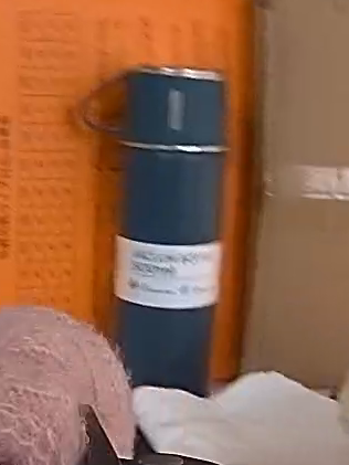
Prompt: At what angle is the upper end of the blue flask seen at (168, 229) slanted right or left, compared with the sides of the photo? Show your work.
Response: Ends: upper (167, 67); lower (164, 390)
Result: 0 deg.

